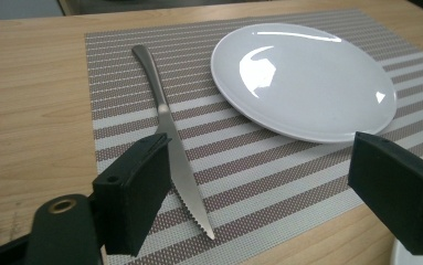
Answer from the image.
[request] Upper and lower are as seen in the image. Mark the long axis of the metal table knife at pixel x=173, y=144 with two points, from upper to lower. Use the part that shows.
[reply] x=142, y=44 and x=205, y=242
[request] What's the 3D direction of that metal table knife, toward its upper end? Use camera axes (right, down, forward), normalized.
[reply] x=-0.33, y=-0.74, z=0.59
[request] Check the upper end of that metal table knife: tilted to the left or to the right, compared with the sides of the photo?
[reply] Left
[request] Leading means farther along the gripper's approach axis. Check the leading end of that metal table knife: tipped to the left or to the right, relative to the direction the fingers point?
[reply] Left
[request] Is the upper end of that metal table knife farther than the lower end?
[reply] Yes
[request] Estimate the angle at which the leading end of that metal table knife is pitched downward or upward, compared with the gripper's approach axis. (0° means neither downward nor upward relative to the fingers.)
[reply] Up by 36 degrees
